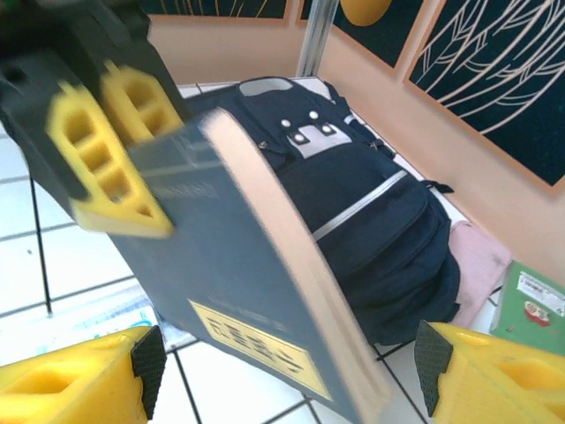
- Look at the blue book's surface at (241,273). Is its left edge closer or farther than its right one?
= farther
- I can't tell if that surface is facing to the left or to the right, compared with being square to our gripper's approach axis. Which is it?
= left
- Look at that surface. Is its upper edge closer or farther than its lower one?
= closer
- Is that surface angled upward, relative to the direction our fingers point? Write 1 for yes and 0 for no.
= 0
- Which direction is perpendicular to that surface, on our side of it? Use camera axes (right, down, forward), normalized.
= (-0.62, 0.55, -0.55)
